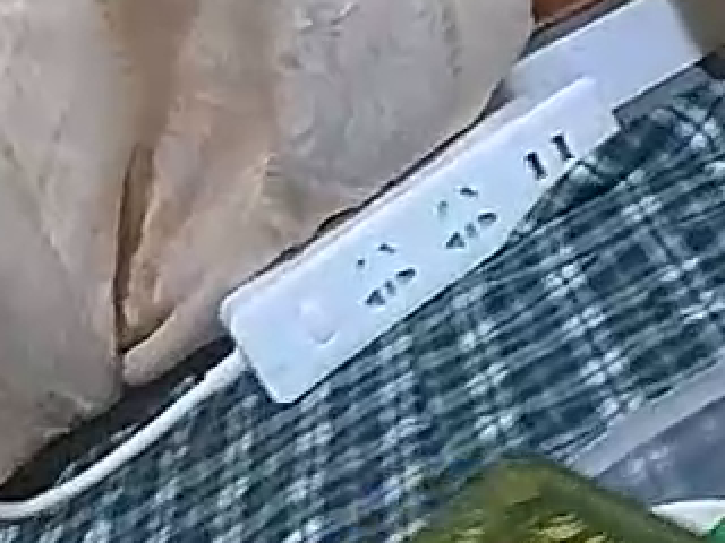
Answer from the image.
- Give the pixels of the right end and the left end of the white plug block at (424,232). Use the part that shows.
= (602,98) and (252,374)
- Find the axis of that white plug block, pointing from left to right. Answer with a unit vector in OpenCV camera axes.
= (0.79, -0.60, 0.11)
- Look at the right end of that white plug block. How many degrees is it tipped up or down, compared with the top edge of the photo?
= up by 38 degrees
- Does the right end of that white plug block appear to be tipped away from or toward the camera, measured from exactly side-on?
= away
